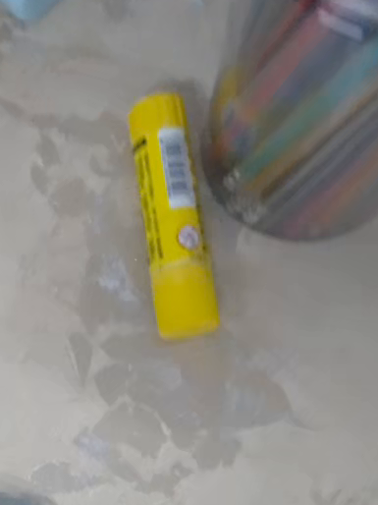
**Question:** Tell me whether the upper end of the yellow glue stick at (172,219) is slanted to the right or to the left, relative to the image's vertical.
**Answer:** Left.

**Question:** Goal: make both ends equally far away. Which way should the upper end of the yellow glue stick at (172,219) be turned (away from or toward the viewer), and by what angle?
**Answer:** Turn it 18 degrees toward the viewer.

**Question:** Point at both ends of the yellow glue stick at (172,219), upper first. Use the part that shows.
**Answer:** (152,94) and (191,337)

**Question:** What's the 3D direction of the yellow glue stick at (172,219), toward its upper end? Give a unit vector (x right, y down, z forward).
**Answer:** x=-0.19, y=-0.95, z=0.25

